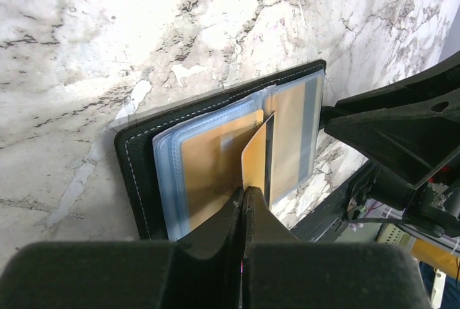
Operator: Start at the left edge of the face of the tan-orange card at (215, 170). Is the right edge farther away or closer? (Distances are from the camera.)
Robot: farther away
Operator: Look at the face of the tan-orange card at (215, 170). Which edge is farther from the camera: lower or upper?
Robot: lower
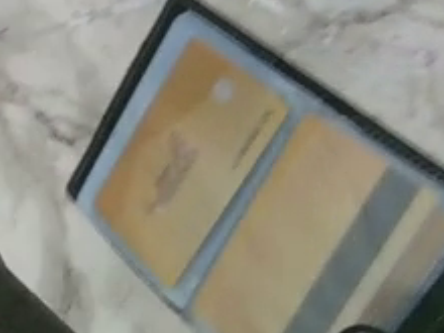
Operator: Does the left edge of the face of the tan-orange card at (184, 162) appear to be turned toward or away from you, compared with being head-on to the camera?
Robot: away
